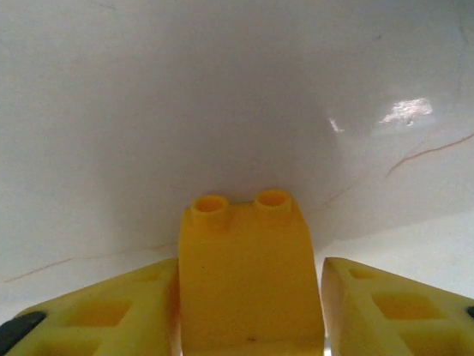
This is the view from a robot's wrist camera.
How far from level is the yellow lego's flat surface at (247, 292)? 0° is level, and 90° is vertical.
48 degrees
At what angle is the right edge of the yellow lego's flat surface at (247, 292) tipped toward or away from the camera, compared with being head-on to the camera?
away from the camera by 3 degrees
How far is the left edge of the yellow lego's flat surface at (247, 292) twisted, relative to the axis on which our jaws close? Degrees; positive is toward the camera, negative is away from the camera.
4
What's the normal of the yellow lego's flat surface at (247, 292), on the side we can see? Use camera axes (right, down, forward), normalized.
x=0.02, y=-0.33, z=-0.95
